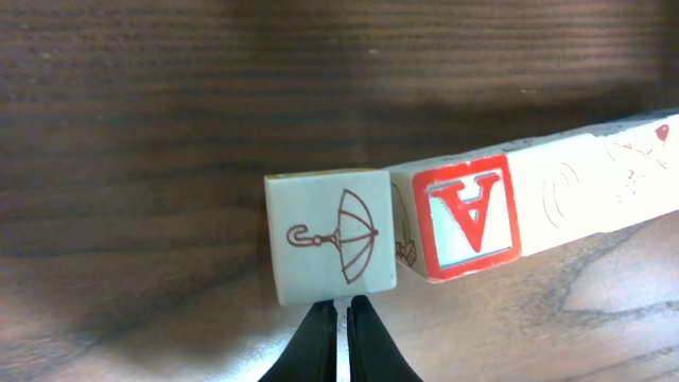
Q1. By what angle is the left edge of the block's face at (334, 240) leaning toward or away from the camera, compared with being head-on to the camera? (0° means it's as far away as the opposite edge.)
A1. 10° toward the camera

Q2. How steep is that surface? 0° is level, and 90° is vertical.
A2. 3°

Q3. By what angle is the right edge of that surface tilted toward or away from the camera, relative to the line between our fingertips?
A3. 11° away from the camera

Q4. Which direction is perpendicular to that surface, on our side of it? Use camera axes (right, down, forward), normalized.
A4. x=0.19, y=0.05, z=-0.98

